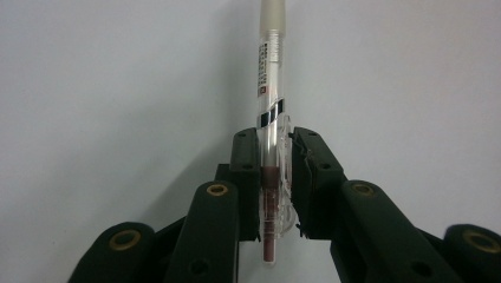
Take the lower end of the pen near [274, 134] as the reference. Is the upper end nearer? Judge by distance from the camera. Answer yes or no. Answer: no
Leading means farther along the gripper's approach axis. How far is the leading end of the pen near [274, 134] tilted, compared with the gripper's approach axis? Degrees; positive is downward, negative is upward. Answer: -67
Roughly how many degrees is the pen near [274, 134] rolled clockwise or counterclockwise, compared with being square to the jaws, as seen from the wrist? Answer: CCW by 1°
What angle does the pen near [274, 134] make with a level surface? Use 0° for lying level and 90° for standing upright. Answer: 11°
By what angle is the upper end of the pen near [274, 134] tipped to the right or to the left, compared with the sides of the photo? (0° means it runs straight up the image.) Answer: left by 2°
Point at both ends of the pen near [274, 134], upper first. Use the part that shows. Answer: [270, 0] and [277, 264]
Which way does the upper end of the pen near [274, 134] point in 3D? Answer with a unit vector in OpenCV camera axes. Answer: (-0.02, -0.99, 0.10)
